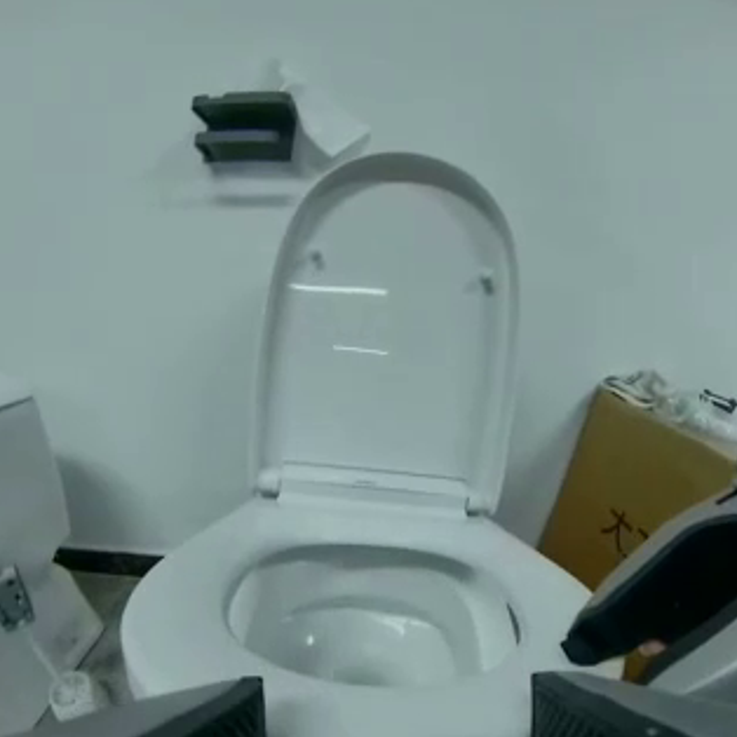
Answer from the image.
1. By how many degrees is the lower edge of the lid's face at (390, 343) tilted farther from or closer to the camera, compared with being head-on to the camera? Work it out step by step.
Normal (right, down, forward): x=-0.02, y=-0.03, z=-1.00
Result: 5 degrees closer.
